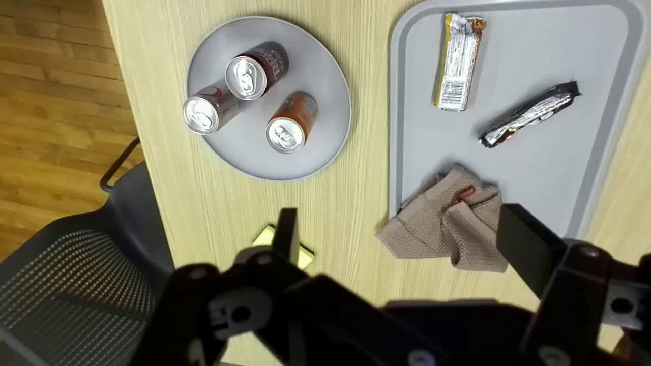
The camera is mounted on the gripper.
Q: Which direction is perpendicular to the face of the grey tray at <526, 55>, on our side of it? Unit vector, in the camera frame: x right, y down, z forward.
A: [-0.19, 0.51, -0.84]
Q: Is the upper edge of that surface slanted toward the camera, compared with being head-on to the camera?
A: yes
